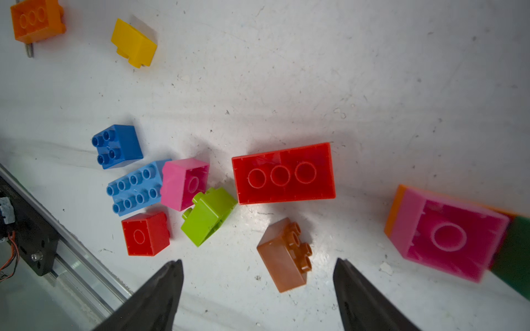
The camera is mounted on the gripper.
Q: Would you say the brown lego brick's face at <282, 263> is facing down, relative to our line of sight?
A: Yes.
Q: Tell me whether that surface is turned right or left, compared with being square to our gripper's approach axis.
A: Left.
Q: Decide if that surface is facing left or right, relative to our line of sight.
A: Left.
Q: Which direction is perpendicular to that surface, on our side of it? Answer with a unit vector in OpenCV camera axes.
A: [-0.25, 0.12, -0.96]
